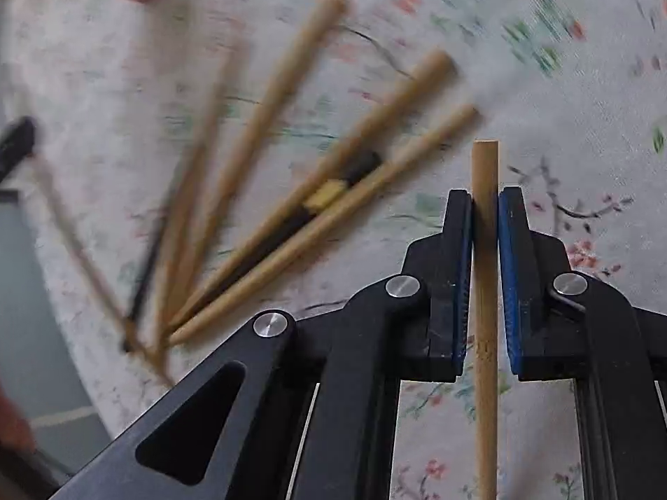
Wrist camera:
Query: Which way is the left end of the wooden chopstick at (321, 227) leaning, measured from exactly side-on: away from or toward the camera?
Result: Away from the camera.
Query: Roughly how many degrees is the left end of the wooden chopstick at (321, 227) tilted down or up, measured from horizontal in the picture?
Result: 39 degrees down.
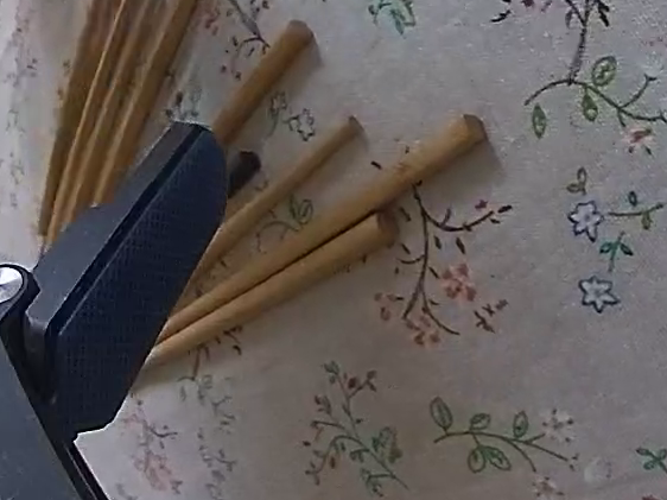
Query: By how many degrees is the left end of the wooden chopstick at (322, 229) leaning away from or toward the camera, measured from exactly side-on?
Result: 48 degrees away from the camera.
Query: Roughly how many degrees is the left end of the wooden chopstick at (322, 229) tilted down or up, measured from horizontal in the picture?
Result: 33 degrees down.
